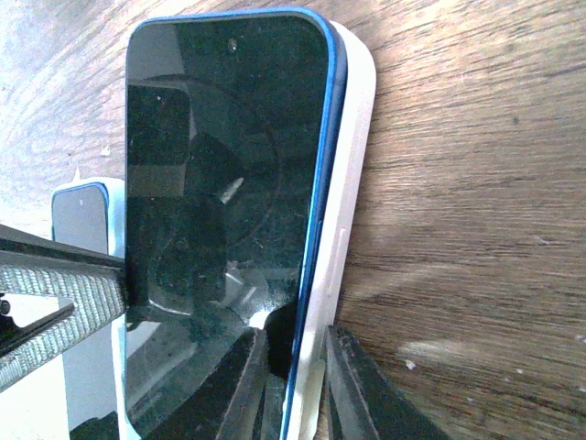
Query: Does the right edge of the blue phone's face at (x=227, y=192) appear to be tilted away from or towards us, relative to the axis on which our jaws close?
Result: Towards
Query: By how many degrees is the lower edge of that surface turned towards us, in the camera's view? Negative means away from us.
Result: -4
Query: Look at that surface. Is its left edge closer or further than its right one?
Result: Further
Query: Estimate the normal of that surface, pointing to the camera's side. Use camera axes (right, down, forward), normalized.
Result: x=-0.53, y=0.11, z=-0.84
